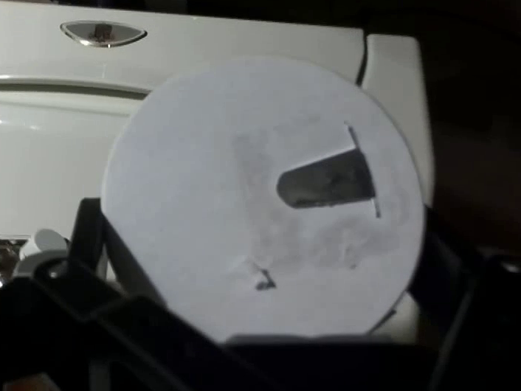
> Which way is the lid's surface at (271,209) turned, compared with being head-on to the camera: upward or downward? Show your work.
Normal (right, down, forward): [0.07, -0.17, -0.98]
Result: upward
